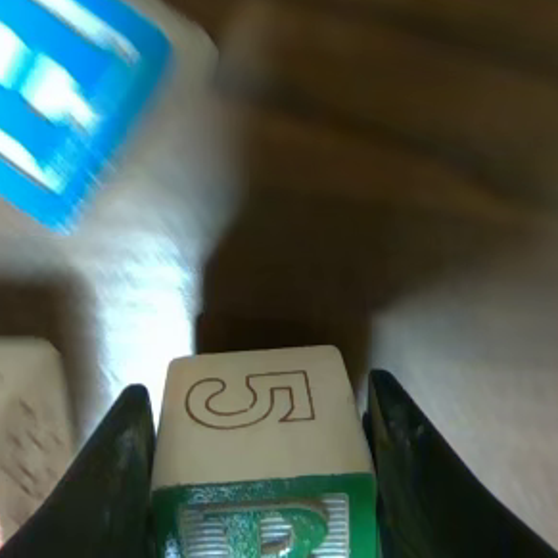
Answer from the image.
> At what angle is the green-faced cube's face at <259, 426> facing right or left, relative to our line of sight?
6 degrees left
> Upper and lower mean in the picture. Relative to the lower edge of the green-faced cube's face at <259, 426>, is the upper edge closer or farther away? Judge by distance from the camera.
Farther away
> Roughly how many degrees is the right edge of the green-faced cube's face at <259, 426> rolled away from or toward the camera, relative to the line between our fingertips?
4 degrees toward the camera
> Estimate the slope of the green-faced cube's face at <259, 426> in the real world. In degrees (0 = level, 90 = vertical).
85 degrees
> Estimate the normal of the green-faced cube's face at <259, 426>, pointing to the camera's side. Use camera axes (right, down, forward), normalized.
(-0.05, -0.90, -0.43)
